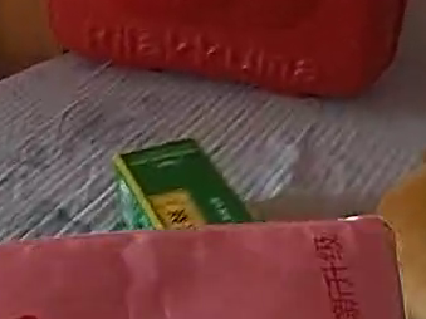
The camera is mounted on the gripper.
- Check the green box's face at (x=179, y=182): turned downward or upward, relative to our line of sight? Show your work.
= Normal (right, down, forward): [0.06, -0.82, -0.58]
Result: upward
